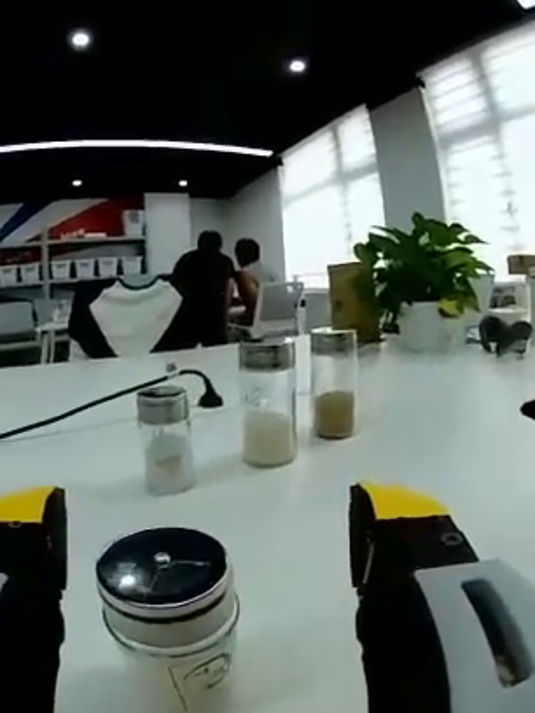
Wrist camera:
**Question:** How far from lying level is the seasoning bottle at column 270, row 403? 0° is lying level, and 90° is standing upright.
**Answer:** 89 deg.

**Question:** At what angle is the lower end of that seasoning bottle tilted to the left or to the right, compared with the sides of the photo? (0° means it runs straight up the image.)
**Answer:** 2 deg right.

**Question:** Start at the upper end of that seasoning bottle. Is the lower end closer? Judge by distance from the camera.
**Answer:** No.

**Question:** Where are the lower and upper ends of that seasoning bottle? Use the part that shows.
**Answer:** column 272, row 465 and column 268, row 341

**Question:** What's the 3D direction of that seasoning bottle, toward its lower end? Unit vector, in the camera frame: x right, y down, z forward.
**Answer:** (0.05, 0.98, 0.19)

